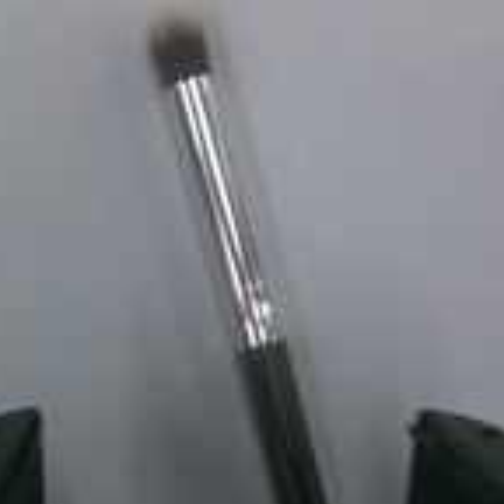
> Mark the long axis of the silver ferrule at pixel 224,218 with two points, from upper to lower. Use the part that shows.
183,81 and 261,345
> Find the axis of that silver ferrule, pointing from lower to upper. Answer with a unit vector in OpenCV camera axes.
[-0.29, -0.95, 0.05]
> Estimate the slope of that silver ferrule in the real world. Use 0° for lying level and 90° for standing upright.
0°
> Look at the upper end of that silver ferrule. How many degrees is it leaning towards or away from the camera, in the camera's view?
6° away
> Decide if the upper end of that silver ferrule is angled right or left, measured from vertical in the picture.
Left
